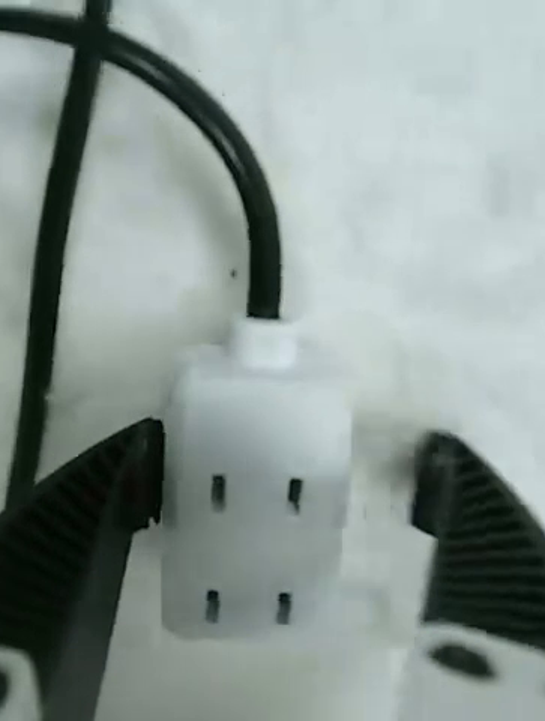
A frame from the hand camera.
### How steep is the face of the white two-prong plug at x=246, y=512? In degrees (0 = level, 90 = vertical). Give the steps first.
Normal (right, down, forward): [0.02, 0.25, -0.97]
Up: [-0.14, 0.35, -0.93]
Result: 11°

